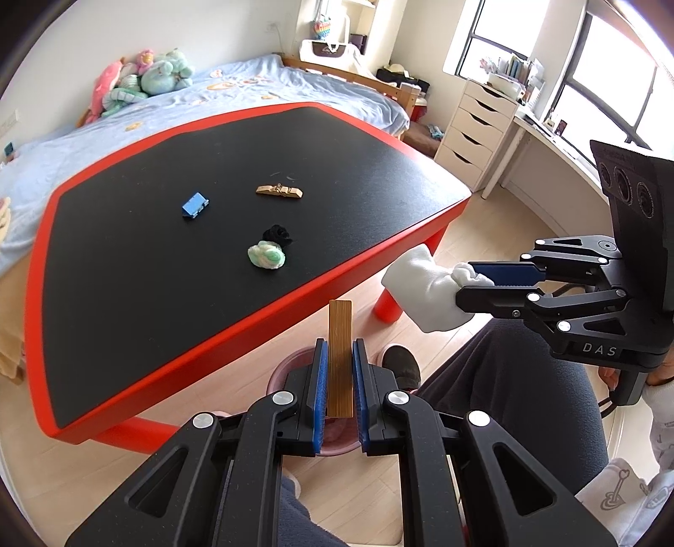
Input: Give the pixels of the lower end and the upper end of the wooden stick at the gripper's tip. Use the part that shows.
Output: <340, 417> and <339, 300>
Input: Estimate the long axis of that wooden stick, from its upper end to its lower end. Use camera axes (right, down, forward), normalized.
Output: [0.01, 0.86, -0.51]
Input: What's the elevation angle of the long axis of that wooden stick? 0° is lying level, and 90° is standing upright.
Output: 7 degrees
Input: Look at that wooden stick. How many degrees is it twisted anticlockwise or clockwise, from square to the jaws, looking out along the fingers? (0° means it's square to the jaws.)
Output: 1 degree anticlockwise
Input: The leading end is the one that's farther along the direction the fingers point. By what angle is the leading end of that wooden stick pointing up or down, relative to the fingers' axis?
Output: 46 degrees up
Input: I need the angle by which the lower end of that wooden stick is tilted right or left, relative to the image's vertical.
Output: 1 degree right
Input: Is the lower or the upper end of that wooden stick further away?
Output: The upper end
